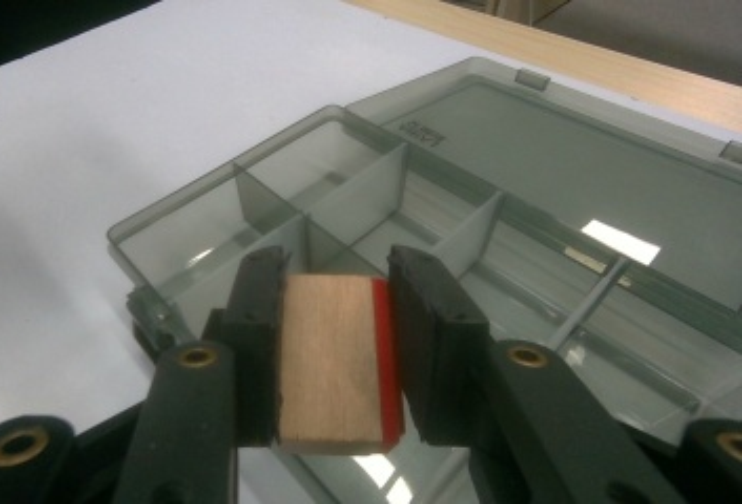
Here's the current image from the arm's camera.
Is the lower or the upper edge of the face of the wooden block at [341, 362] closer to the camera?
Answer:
Lower.
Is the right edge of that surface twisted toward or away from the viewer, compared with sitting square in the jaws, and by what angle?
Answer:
Away by 1°.
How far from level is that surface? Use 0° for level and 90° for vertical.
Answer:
8°.
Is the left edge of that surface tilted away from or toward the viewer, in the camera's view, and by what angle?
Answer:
Toward by 7°.
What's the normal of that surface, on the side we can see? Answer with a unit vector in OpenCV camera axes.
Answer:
(0.16, -0.56, -0.81)
